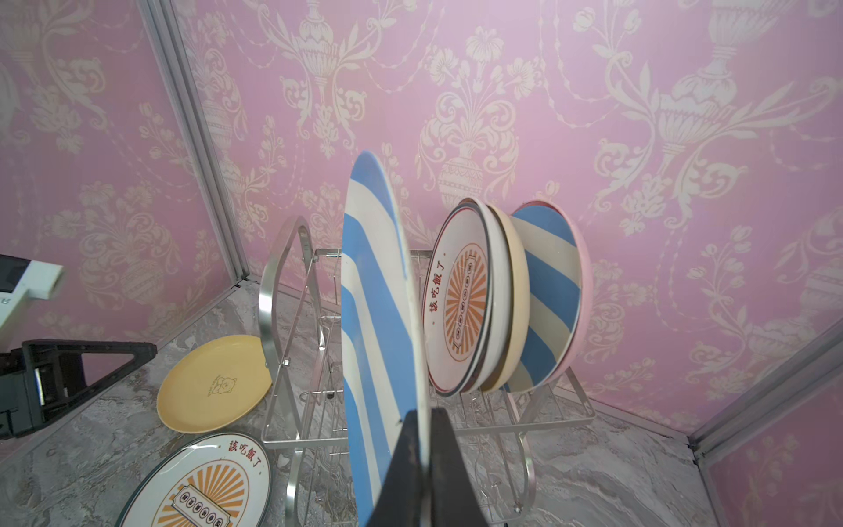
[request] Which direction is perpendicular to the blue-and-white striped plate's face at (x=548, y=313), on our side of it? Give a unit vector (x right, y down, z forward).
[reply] (-0.95, -0.24, -0.22)
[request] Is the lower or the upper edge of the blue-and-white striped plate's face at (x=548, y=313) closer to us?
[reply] lower
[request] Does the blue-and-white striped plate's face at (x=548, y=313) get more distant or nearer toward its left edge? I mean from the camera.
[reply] more distant
